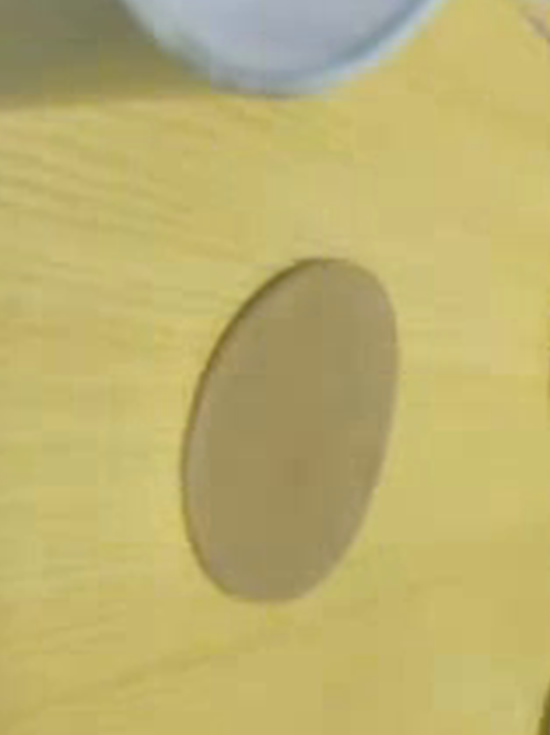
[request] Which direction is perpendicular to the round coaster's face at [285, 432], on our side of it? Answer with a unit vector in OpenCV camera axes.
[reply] x=0.77, y=0.15, z=-0.63
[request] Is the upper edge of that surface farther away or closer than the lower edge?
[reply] Closer
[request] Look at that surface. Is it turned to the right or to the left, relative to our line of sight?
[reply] Right
